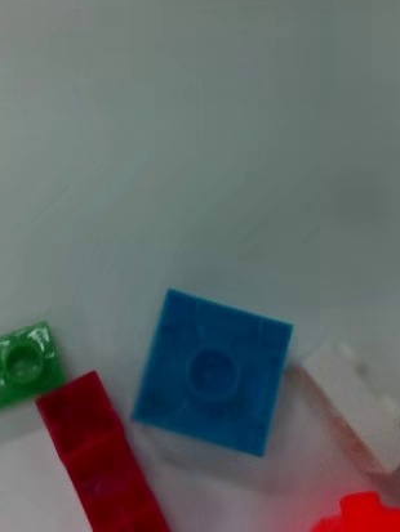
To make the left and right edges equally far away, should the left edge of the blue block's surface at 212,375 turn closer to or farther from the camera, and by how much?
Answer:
turn it farther from the camera by 9°
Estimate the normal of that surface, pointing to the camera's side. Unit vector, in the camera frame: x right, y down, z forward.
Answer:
x=0.14, y=-0.20, z=-0.97
